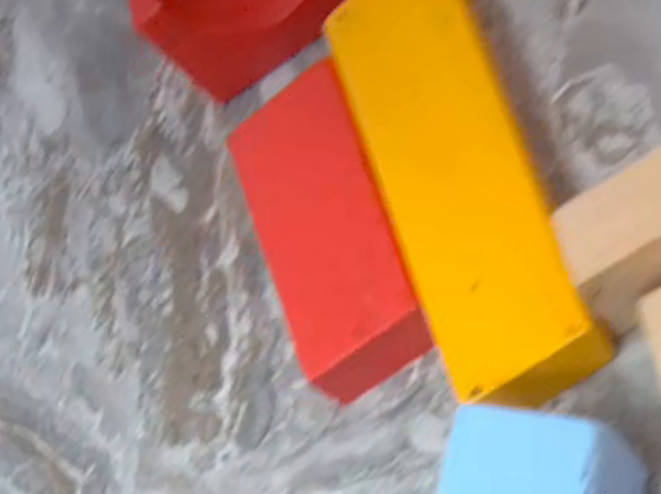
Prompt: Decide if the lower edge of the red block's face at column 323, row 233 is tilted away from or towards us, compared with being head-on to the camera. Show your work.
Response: Normal (right, down, forward): (-0.53, -0.41, -0.74)
Result: towards us

